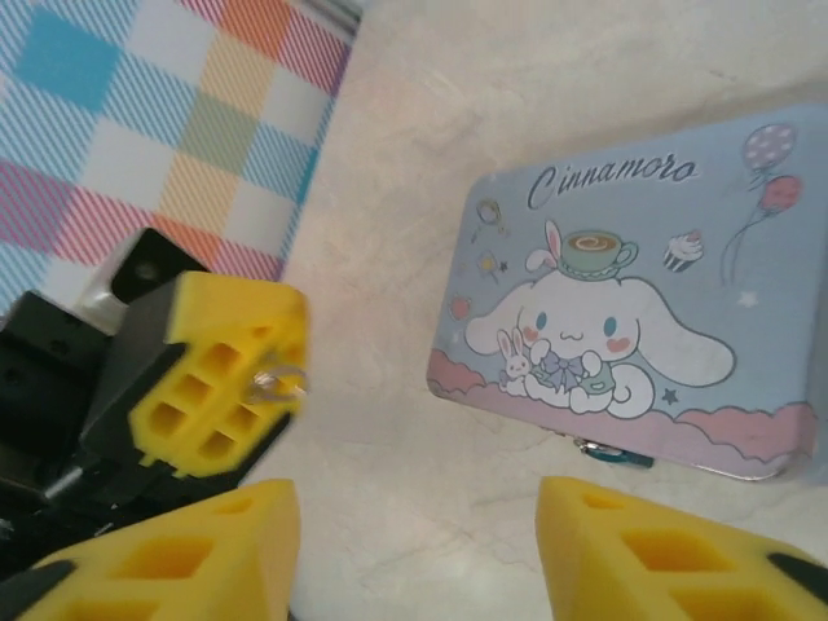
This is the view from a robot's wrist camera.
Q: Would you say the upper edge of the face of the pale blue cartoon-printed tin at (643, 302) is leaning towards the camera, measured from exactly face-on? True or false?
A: False.
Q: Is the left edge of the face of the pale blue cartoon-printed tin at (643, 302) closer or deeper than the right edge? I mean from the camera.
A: Deeper.
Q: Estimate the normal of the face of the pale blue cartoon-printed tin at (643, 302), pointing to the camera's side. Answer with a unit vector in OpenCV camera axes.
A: [-0.76, -0.25, -0.60]
